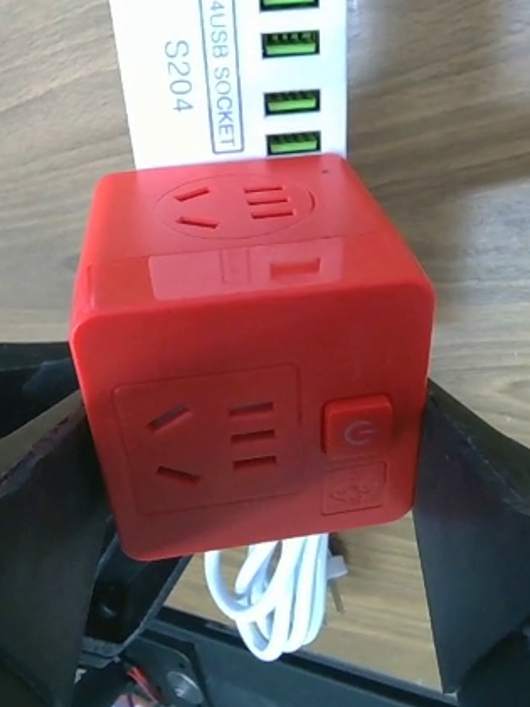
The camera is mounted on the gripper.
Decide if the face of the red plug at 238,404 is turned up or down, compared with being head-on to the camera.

down

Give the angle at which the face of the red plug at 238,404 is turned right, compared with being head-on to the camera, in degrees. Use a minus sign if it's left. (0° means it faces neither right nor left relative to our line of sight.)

3

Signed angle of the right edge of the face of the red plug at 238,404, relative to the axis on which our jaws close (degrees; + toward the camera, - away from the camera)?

-6

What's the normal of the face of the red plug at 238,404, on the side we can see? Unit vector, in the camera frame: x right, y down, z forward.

x=0.08, y=0.56, z=-0.83

